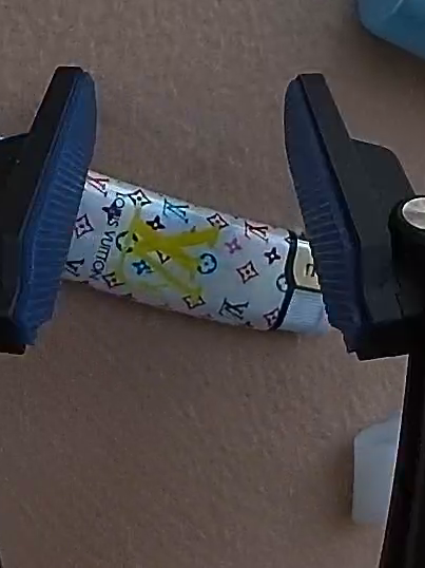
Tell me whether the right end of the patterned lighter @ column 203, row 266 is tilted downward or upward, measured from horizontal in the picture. downward
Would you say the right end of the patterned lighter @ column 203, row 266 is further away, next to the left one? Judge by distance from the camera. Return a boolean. true
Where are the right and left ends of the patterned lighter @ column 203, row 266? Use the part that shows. column 339, row 303 and column 70, row 219
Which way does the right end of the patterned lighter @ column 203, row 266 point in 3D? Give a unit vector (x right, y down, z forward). [0.88, 0.28, 0.38]
